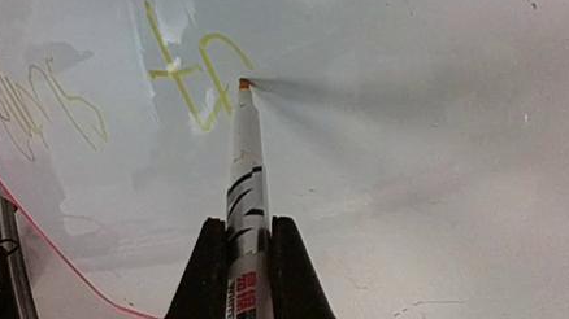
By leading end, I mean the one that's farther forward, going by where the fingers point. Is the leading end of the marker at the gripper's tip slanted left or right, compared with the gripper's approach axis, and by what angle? 1° left
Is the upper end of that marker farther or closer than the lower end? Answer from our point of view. Farther
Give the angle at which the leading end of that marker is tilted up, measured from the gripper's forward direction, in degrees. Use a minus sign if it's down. -4
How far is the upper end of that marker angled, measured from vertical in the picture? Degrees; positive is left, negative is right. 1
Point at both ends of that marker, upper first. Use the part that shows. column 246, row 79 and column 248, row 318
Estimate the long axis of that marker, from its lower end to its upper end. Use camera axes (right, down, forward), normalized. x=-0.08, y=-0.66, z=0.74
